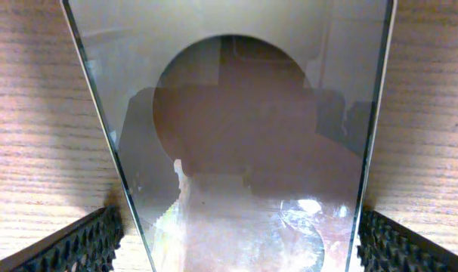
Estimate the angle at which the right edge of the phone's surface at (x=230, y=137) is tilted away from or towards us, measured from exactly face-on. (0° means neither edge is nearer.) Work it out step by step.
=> Normal (right, down, forward): [-0.07, 0.42, -0.91]
Result: Towards us by 4°
